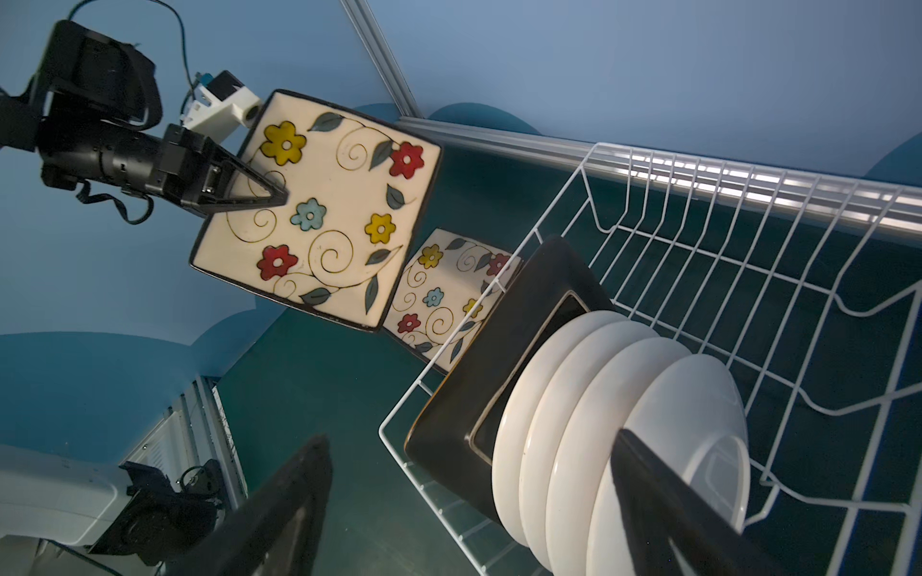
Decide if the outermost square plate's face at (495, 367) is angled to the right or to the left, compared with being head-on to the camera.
To the right
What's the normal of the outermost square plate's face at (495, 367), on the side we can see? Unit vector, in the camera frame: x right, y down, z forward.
(0.18, -0.10, -0.98)
